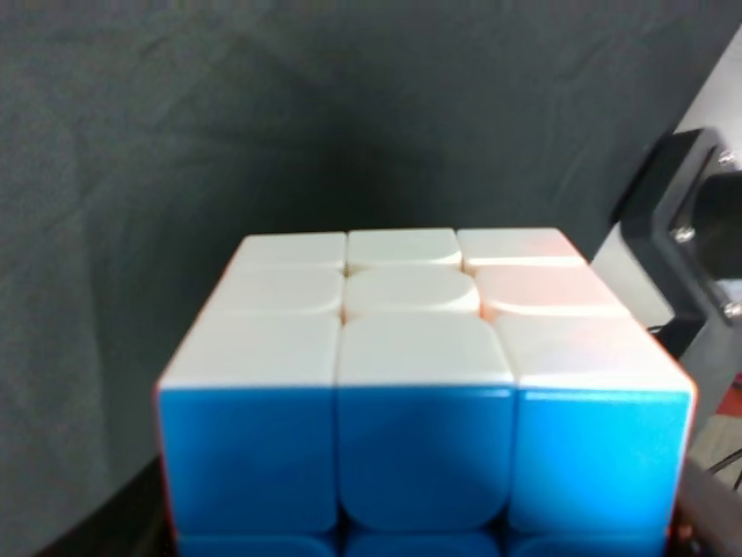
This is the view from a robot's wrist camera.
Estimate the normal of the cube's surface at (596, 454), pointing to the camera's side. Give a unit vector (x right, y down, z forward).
[-0.02, 0.31, -0.95]
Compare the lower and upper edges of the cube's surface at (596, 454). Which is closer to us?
the upper edge
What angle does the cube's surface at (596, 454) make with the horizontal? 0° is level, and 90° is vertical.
37°
